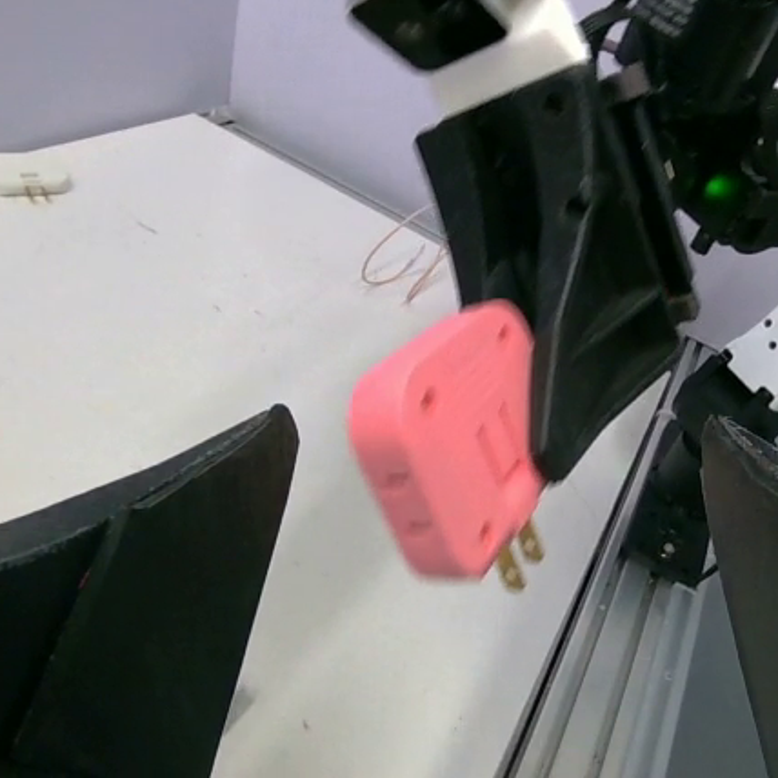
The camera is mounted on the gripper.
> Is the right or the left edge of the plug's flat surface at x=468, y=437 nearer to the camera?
the left edge
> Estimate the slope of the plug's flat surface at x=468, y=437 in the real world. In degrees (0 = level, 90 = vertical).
46 deg
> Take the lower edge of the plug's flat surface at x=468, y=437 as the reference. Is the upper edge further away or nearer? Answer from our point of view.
further away
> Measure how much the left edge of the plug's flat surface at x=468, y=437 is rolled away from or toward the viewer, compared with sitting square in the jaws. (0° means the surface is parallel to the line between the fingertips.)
57 deg toward the viewer
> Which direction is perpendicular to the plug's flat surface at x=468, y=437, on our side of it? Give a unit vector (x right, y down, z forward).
[0.73, -0.13, -0.67]
